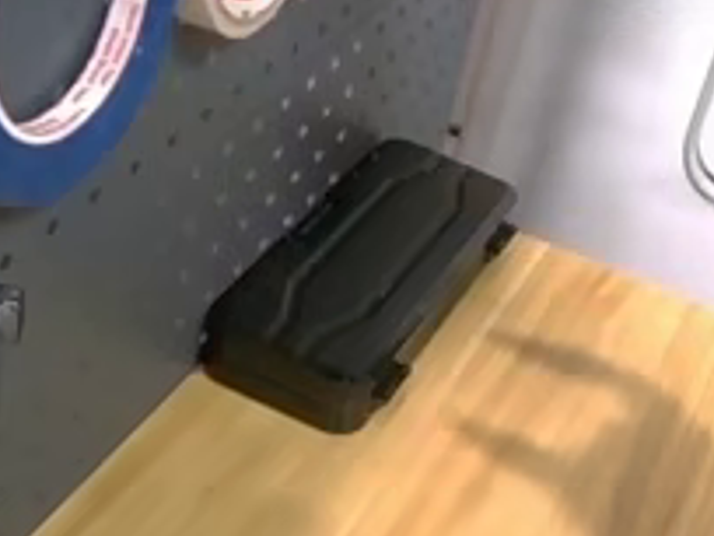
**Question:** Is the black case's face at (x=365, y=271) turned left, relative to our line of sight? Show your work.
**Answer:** Normal (right, down, forward): x=0.17, y=-0.80, z=-0.57
Result: no

